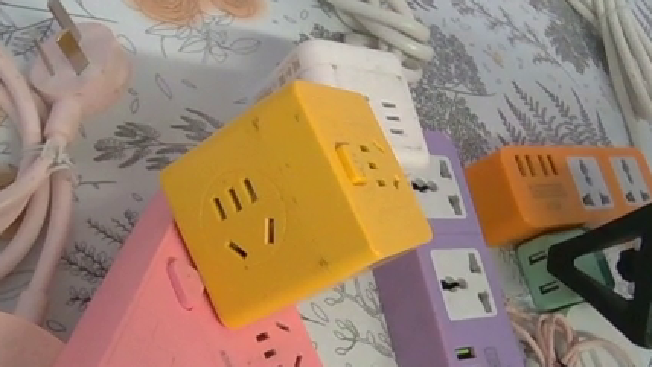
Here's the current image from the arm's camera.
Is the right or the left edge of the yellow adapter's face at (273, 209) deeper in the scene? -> Left.
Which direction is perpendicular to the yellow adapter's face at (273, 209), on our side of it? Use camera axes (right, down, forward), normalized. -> (-0.43, 0.03, -0.90)
